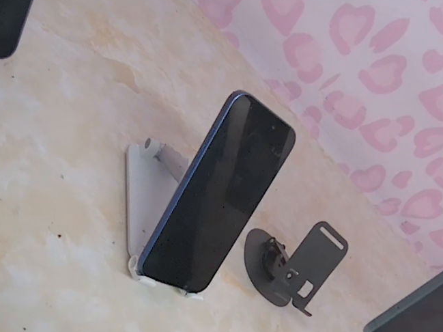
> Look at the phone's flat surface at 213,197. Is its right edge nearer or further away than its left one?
further away
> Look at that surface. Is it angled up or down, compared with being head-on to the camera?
down
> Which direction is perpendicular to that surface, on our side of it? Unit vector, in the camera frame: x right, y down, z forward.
[0.48, 0.37, -0.80]
